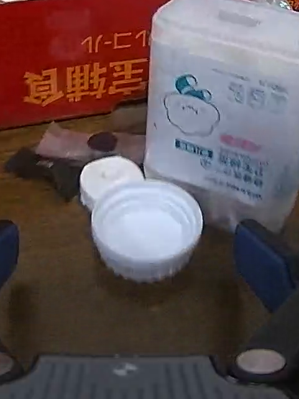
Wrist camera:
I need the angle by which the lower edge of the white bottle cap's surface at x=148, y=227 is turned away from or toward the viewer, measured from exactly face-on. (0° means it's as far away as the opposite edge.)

33 deg toward.

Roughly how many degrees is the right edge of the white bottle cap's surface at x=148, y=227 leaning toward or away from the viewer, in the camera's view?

4 deg away.

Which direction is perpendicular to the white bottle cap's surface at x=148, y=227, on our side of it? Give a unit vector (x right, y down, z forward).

(0.07, -0.60, -0.80)

